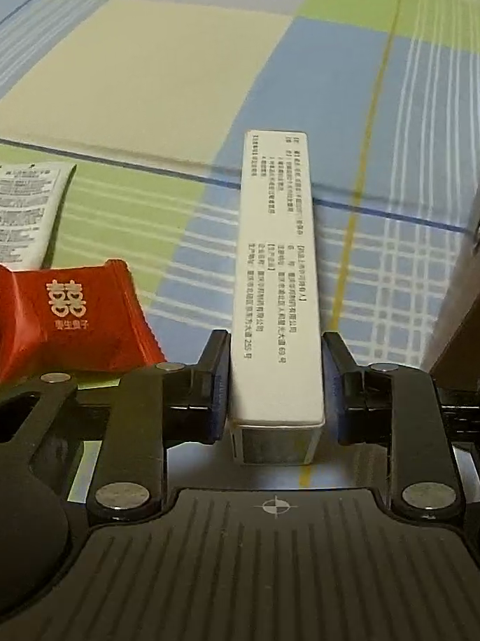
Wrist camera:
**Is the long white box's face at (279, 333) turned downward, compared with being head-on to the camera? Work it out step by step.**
Normal (right, down, forward): [-0.01, -0.53, -0.85]
Result: No

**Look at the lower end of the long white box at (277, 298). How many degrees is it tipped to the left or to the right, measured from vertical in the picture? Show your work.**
Ends: lower (277, 464); upper (278, 131)
Result: 0 degrees

